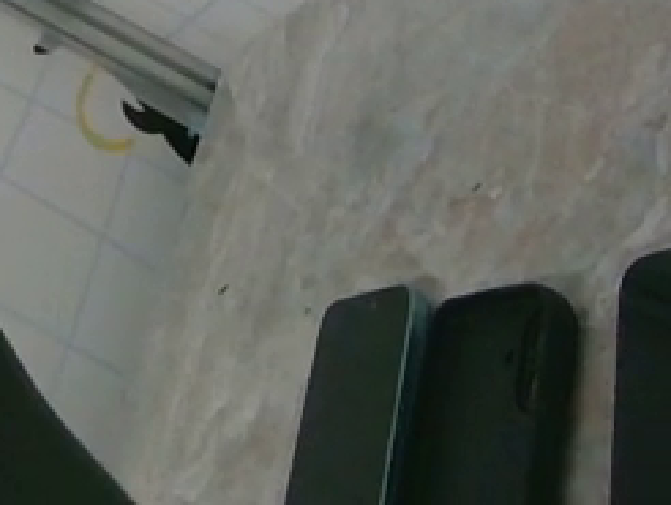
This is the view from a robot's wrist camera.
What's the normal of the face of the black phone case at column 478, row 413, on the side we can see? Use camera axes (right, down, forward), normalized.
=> [-0.82, -0.39, -0.42]
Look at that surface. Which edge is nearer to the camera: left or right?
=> The right edge.
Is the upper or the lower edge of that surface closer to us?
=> The lower edge.
